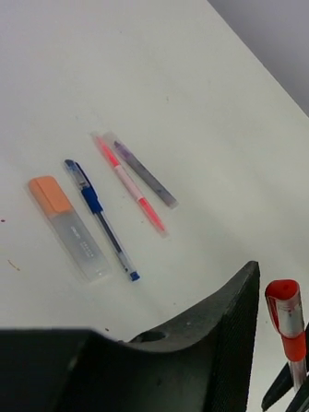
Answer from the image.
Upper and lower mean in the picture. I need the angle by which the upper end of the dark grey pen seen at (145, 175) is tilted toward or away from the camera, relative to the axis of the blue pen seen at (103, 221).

7° toward

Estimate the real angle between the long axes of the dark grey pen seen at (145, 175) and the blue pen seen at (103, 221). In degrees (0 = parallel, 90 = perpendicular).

15°

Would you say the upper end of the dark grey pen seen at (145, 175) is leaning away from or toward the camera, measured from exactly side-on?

Away

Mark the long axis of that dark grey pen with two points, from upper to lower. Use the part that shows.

(114, 142) and (175, 206)

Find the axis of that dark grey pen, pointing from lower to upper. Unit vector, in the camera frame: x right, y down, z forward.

x=-0.65, y=-0.73, z=0.22

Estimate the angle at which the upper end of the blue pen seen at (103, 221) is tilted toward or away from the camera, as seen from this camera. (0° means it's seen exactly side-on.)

20° away

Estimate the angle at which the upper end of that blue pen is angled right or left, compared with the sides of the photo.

28° left

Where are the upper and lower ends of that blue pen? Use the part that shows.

(70, 158) and (135, 280)

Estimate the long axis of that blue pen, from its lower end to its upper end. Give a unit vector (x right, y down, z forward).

x=-0.43, y=-0.84, z=0.32

